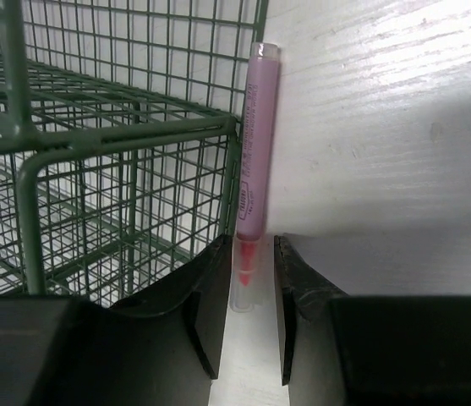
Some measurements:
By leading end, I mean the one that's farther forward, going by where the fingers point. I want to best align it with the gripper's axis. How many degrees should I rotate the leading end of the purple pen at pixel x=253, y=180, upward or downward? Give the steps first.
Ends: upper x=267, y=43; lower x=240, y=311
Axis, lower to upper (right, down, forward): x=0.08, y=-0.92, z=-0.38
Fingers: x=0.06, y=-0.77, z=0.64
Result: turn it 62 degrees downward

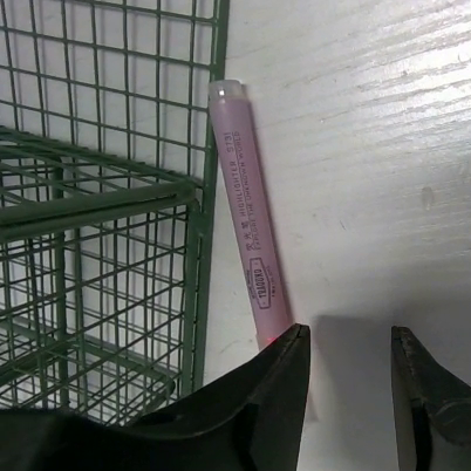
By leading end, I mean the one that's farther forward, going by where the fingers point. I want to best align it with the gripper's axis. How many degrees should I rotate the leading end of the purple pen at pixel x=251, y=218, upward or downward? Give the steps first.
Ends: upper x=225, y=80; lower x=276, y=345
Axis, lower to upper (right, down, forward): x=-0.18, y=-0.98, z=-0.12
Fingers: x=0.19, y=-0.70, z=0.68
Result: turn it 55 degrees downward

